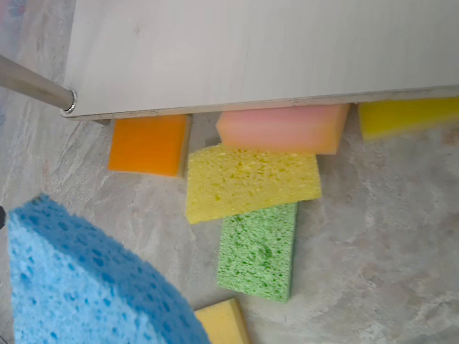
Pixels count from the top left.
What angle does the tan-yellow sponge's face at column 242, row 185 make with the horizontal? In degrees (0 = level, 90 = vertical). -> 23°
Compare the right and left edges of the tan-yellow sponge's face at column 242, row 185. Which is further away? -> Left
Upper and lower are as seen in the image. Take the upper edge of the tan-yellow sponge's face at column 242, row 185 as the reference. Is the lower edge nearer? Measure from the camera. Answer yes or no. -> Yes
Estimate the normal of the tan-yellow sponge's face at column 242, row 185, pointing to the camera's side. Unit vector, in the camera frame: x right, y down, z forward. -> [-0.36, -0.57, -0.74]
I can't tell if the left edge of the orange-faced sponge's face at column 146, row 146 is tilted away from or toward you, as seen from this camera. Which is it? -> Away
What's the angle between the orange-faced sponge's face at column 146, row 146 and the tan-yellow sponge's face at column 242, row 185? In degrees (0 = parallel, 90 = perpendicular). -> 26°
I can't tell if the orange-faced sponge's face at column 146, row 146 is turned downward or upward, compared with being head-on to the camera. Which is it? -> Up
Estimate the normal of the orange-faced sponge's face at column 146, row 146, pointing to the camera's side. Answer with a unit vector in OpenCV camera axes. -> [-0.42, -0.15, -0.90]
